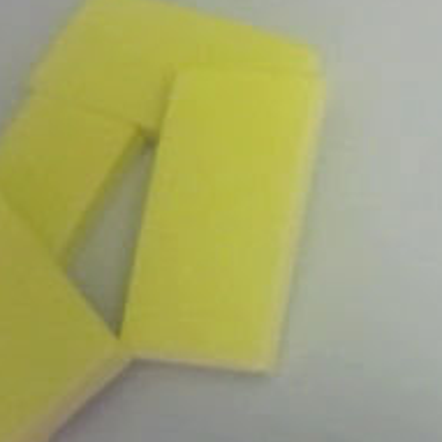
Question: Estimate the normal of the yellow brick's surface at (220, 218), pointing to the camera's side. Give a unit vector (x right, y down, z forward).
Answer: [-0.24, -0.29, -0.92]

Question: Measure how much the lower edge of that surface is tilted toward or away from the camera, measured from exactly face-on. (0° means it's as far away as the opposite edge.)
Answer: Toward by 18°.

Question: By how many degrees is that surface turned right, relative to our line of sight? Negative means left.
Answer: -15

